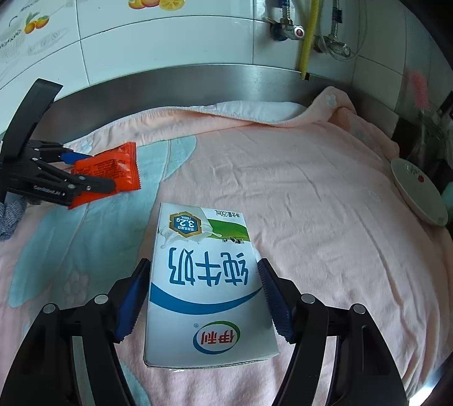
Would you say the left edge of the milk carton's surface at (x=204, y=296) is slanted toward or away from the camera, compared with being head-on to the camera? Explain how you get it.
Normal (right, down, forward): x=0.24, y=-0.74, z=-0.63
Result: Toward

